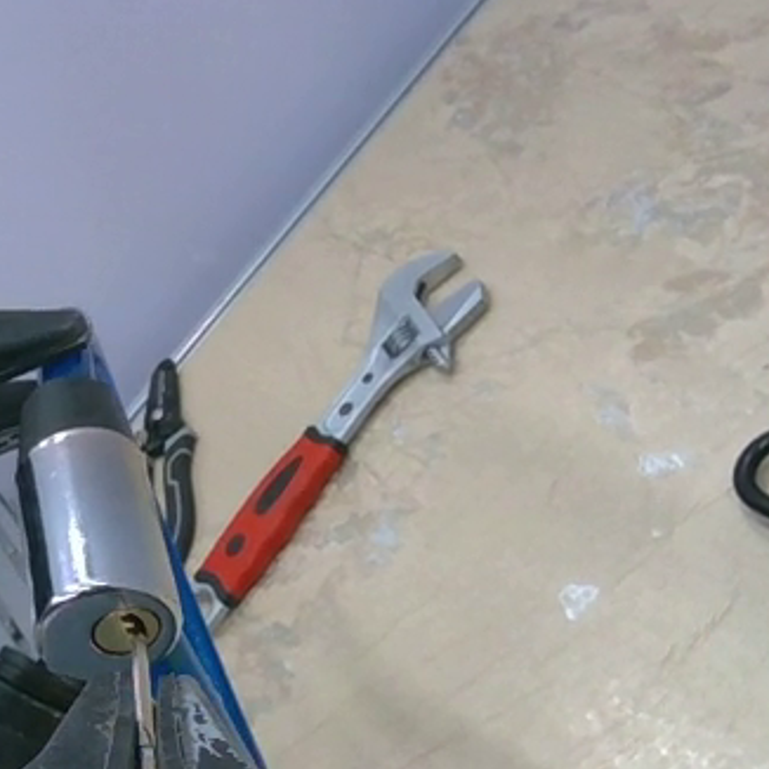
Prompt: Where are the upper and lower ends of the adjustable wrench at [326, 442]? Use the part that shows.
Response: [461, 258] and [199, 614]

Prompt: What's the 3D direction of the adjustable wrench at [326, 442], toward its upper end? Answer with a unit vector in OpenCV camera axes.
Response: [0.57, -0.79, 0.24]

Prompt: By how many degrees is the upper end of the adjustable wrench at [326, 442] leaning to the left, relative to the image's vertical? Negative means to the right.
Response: -36

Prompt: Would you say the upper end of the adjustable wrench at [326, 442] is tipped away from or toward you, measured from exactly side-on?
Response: Away from me

